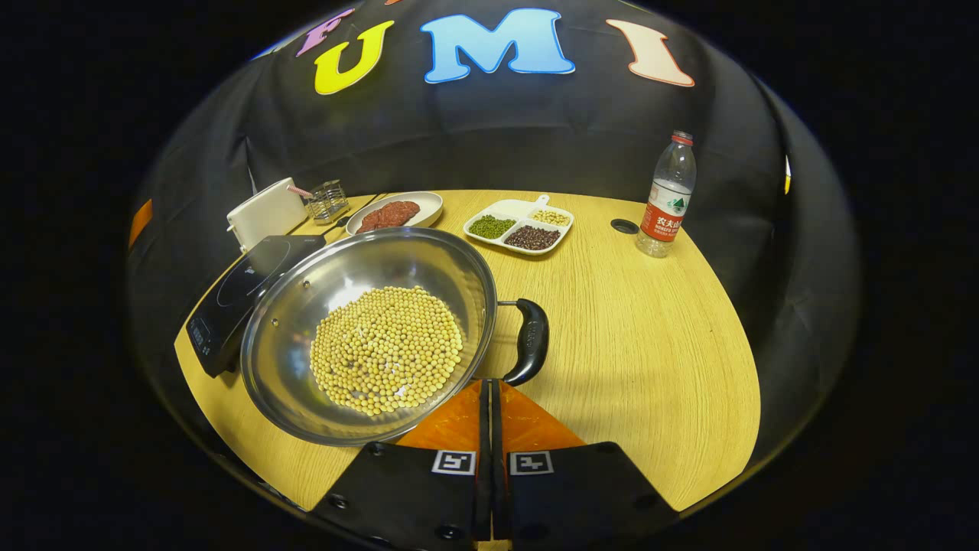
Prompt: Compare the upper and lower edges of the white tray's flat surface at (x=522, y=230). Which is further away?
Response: The upper edge.

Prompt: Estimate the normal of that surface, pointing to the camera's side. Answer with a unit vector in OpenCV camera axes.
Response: (-0.09, -0.71, -0.70)

